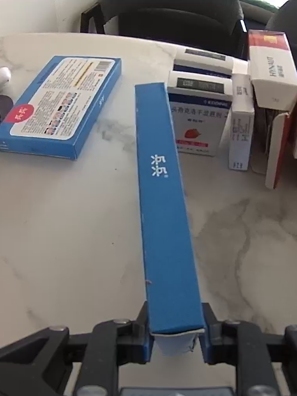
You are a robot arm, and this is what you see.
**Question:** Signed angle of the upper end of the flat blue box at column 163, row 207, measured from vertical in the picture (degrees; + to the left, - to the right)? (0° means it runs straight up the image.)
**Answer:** 6

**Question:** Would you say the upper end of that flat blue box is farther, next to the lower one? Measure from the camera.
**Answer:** Yes

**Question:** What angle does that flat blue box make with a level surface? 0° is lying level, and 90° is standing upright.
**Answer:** 4 degrees

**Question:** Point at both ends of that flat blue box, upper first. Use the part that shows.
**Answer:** column 150, row 83 and column 178, row 333

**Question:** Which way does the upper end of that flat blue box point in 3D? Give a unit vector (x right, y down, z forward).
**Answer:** (-0.07, -0.80, 0.59)

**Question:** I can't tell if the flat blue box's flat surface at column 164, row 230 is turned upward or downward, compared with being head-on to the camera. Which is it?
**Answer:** Up

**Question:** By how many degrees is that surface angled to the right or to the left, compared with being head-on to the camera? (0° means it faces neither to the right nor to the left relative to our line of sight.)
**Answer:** 5 degrees left

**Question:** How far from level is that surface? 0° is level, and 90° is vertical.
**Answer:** 9 degrees

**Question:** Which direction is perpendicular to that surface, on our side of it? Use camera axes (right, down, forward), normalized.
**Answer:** (-0.12, -0.58, -0.81)

